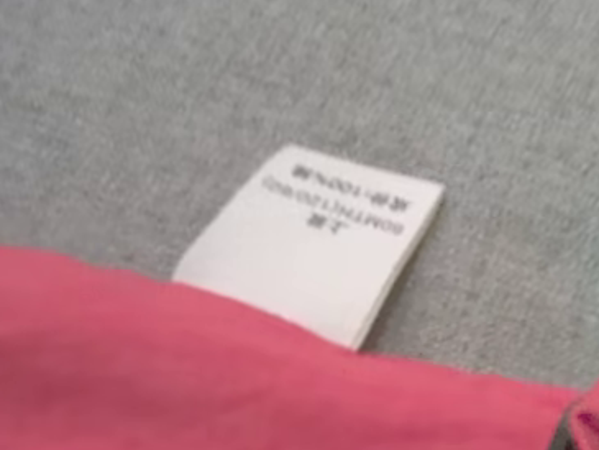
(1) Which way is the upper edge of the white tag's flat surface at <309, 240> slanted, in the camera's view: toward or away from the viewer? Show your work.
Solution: Normal (right, down, forward): [-0.21, -0.59, -0.78]
Result: Away
